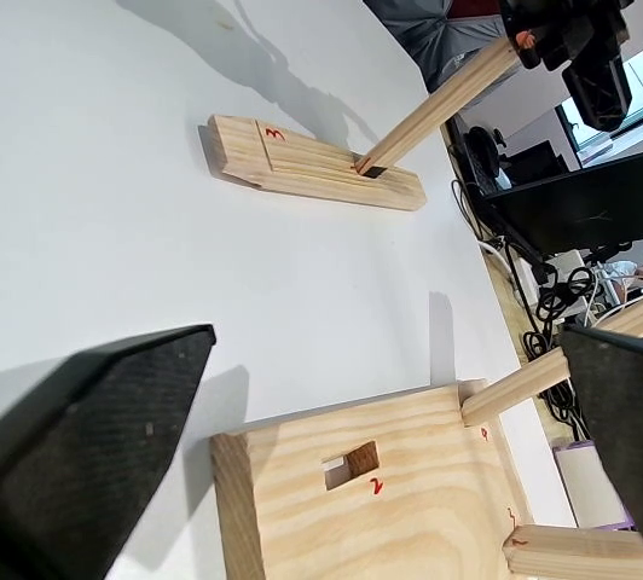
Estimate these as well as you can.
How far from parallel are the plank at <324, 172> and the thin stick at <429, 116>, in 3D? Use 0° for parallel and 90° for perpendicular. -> 89 deg.
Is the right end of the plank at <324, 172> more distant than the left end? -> Yep.
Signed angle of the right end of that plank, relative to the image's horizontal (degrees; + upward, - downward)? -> -16
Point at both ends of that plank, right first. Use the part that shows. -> <425, 201> and <207, 140>
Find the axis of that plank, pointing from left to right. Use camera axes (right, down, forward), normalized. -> [0.67, -0.08, 0.74]
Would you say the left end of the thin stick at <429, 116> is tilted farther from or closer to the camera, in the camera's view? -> Farther.
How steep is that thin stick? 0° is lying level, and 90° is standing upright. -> 87 deg.
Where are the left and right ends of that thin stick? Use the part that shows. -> <360, 175> and <512, 45>
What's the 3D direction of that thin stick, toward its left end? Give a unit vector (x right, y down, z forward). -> [-0.65, 0.45, 0.61]
